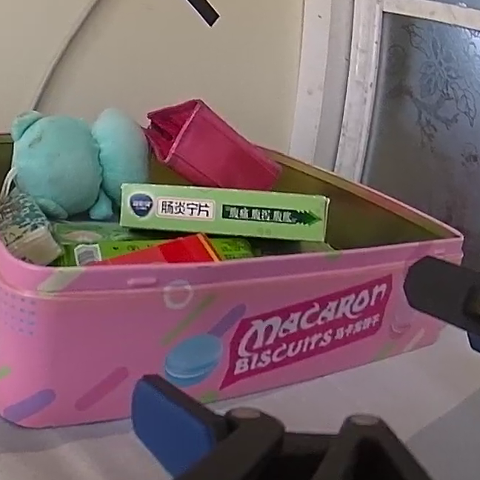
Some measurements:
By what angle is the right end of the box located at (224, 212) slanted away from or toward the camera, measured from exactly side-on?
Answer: away from the camera by 5 deg
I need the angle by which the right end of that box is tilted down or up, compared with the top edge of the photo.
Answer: down by 5 deg
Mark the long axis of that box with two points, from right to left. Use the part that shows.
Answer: (327, 222) and (120, 205)
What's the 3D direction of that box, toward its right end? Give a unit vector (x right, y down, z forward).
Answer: x=0.99, y=0.08, z=0.12
